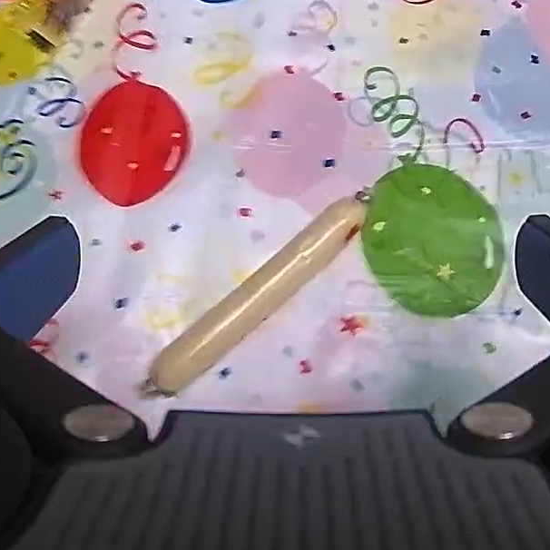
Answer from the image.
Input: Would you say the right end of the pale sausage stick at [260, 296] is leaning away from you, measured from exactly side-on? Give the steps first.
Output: Ends: right [373, 193]; left [144, 394]
Axis, left to right (right, down, forward): (0.73, -0.66, 0.21)
Result: yes
